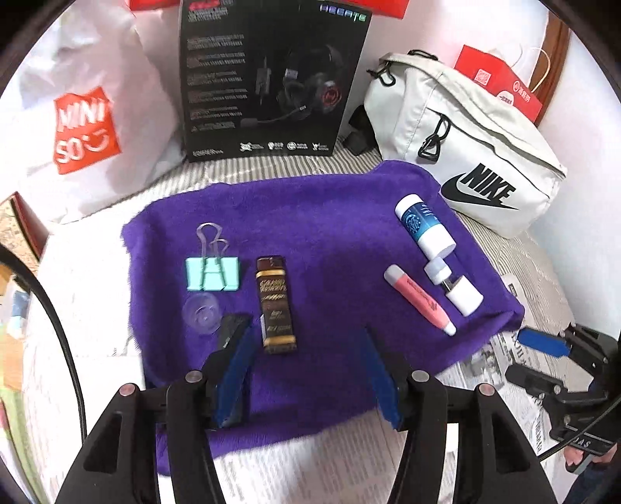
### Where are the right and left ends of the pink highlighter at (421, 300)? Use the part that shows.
(454, 333) and (386, 269)

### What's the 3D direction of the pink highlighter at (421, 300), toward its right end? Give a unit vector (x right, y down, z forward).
(0.71, 0.64, -0.29)

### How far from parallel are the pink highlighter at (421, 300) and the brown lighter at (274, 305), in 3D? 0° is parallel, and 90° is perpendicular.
36°

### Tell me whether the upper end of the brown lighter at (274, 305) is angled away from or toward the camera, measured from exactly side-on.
away from the camera

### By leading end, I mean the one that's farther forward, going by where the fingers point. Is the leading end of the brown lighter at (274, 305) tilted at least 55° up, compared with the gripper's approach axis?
no

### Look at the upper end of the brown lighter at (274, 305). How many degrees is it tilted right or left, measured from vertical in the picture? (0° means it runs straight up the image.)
left by 8°

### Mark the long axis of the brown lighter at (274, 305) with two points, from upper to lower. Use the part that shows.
(268, 256) and (281, 353)

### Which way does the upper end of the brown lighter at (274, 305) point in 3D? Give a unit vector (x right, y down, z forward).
(-0.19, -0.81, 0.56)

